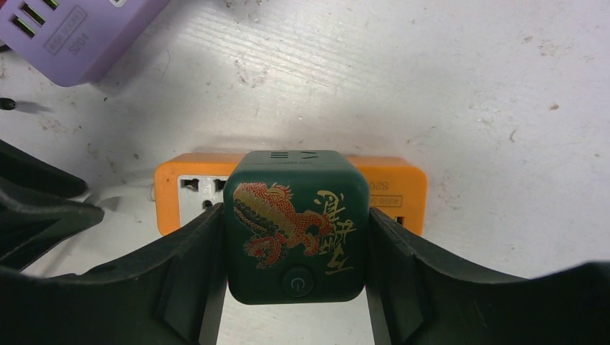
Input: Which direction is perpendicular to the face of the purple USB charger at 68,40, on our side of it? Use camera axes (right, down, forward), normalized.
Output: [0.08, 0.37, -0.92]
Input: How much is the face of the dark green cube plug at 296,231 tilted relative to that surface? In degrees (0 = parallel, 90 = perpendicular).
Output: 12 degrees
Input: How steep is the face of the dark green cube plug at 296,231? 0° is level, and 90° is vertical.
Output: 8 degrees
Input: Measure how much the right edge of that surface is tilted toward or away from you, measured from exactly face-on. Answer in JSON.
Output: {"direction": "away", "degrees": 1}
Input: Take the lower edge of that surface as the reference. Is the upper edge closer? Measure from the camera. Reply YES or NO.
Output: YES
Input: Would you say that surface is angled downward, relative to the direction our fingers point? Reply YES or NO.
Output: NO
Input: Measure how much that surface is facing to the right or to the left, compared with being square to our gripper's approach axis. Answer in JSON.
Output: {"direction": "right", "degrees": 2}
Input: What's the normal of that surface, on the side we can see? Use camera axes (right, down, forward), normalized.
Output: [0.04, 0.17, -0.98]
